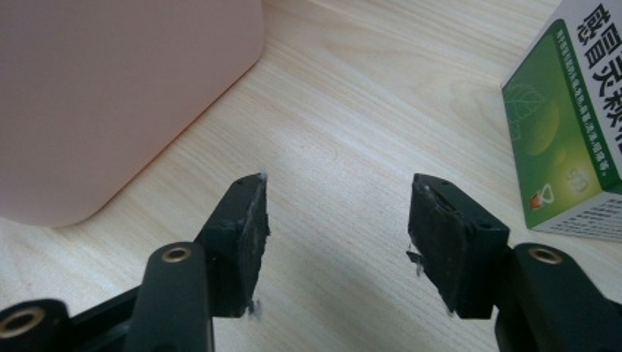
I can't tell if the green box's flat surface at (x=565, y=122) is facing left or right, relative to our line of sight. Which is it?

left

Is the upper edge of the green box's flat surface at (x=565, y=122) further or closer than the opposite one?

further

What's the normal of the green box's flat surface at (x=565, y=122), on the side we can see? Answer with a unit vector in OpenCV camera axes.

[-0.99, -0.11, 0.03]

